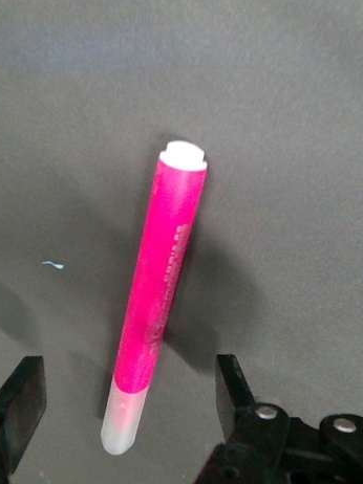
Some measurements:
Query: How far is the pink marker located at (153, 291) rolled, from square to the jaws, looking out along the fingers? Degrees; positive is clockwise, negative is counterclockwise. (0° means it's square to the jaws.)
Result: 14
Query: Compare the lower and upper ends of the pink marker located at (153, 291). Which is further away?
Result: lower
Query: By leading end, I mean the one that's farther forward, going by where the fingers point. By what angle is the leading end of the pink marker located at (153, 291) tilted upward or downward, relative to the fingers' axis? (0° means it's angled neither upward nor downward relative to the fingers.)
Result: 70 degrees down
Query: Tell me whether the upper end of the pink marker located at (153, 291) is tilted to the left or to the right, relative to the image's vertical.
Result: right
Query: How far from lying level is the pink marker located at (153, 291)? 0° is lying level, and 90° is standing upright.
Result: 2 degrees
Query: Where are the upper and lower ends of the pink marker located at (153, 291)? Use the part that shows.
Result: (190, 142) and (112, 454)
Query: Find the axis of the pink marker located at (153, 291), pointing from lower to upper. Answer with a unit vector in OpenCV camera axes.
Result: (0.23, -0.88, -0.42)
